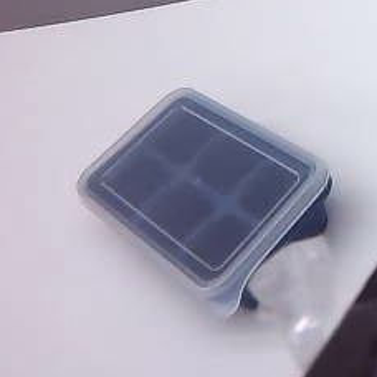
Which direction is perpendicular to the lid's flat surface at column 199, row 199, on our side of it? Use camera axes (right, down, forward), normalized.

[-0.47, -0.56, -0.68]

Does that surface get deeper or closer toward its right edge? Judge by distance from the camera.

closer

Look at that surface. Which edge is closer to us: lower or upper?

the lower edge

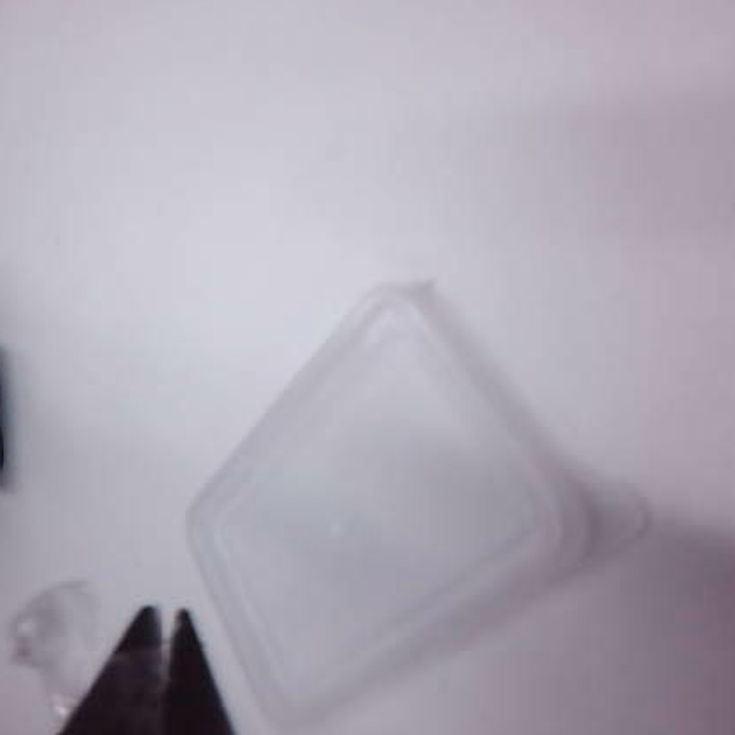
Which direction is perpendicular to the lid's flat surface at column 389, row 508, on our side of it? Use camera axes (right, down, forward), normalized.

[-0.67, 0.08, -0.74]

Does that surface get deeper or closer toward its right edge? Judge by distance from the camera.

closer

